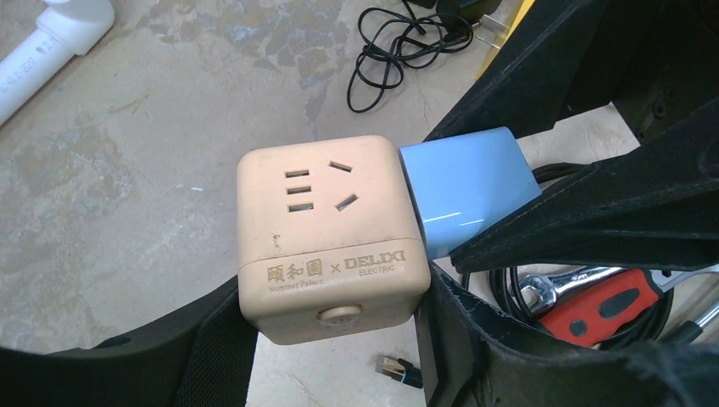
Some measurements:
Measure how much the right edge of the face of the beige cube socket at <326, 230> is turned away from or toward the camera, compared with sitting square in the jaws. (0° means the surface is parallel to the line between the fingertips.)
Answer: 0°.
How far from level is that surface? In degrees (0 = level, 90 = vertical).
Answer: 22°.
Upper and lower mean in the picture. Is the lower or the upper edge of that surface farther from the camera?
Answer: The upper edge.
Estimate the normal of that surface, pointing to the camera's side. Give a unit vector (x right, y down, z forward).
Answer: (0.01, -0.49, -0.87)
